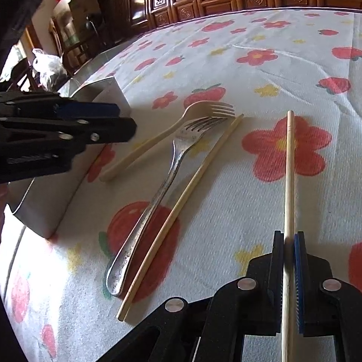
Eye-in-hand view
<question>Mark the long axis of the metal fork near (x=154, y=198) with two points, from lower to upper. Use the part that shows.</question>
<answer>(x=112, y=295) and (x=210, y=107)</answer>
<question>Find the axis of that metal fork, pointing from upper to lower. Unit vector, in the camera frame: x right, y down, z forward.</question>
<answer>(-0.47, 0.82, -0.33)</answer>
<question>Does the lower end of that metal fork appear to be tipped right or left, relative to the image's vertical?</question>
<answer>left</answer>
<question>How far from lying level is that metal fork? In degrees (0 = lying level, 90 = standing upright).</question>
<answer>3 degrees</answer>
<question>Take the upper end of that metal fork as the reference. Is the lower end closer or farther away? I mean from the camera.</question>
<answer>closer</answer>
